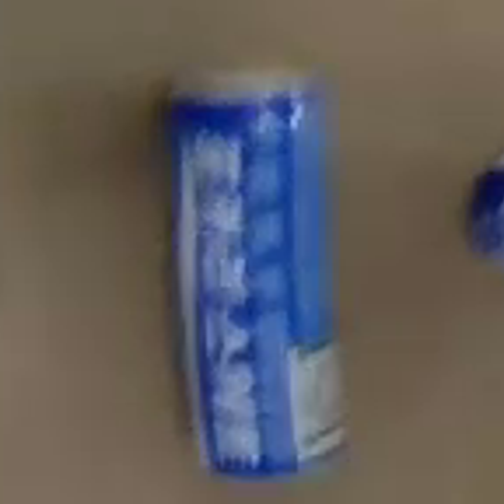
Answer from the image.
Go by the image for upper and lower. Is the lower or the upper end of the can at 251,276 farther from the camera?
the lower end
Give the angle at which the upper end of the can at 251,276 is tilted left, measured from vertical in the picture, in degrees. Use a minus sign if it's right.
4
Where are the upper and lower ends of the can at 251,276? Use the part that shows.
243,72 and 271,479
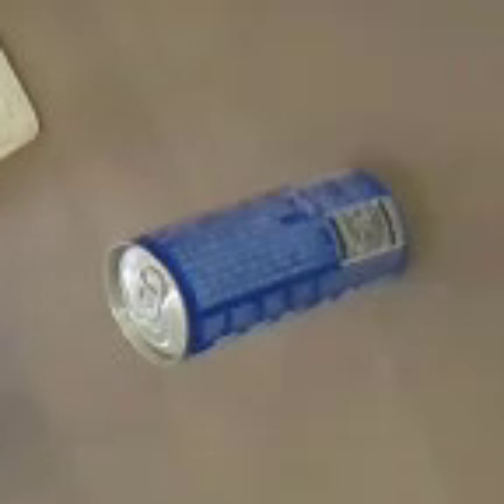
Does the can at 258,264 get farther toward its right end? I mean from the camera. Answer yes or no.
yes
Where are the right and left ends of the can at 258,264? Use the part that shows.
401,214 and 116,318
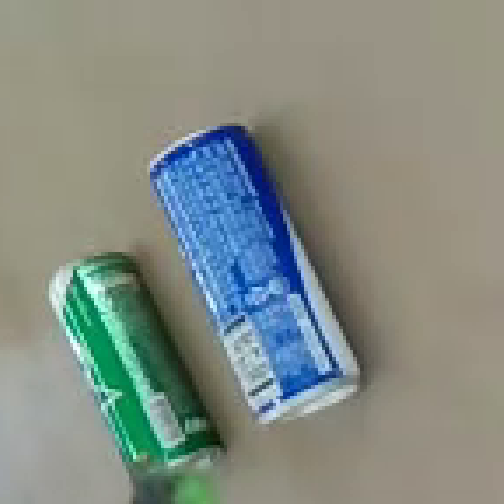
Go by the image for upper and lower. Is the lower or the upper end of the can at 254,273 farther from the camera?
the upper end
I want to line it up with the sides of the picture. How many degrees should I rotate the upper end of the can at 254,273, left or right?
turn it right by 25°
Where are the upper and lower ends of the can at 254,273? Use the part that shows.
188,137 and 316,410
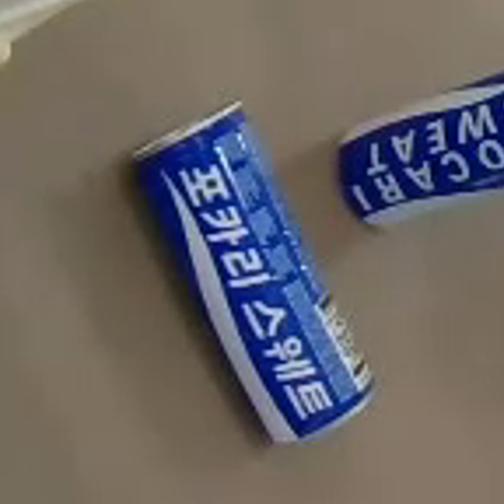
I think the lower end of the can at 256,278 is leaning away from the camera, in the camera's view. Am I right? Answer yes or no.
yes
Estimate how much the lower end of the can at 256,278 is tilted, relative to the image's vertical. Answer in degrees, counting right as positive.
26
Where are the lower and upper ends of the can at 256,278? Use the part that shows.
332,427 and 186,126
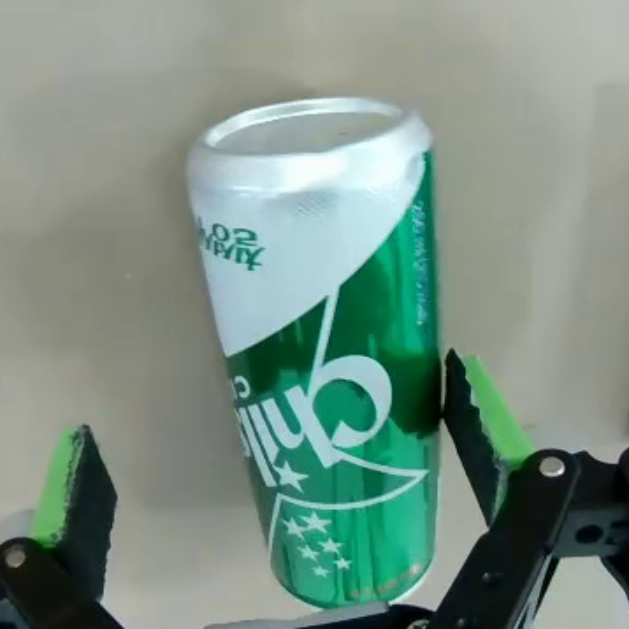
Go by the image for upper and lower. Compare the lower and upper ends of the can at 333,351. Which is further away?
the lower end
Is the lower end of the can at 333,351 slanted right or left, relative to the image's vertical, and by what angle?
right by 7°
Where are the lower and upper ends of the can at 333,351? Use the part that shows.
358,603 and 298,101
